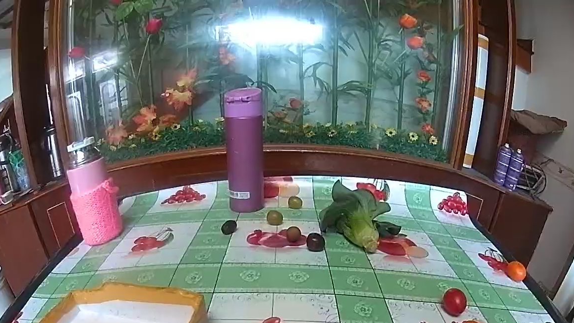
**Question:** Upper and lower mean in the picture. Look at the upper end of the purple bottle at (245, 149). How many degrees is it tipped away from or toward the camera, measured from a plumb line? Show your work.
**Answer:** Ends: upper (243, 88); lower (249, 212)
Axis, lower to upper (right, down, forward): x=0.01, y=-0.97, z=-0.22
Up: x=0.02, y=-0.98, z=-0.21
Result: 0°

